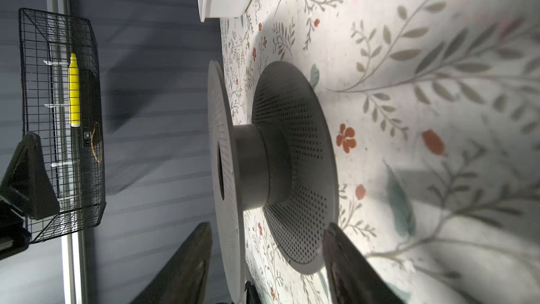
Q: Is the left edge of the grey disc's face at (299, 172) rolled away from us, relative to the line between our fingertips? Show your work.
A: Normal (right, down, forward): (-0.93, 0.13, -0.33)
Line between the fingertips: (1.00, -0.01, 0.02)
Result: yes
